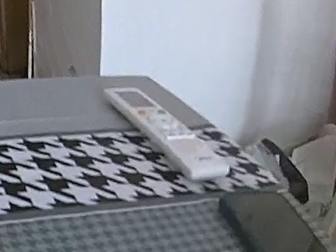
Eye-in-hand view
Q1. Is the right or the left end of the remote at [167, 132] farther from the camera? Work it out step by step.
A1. Ends: right [221, 182]; left [108, 85]
Axis, left to right (right, down, forward): (0.56, 0.43, -0.71)
Result: left

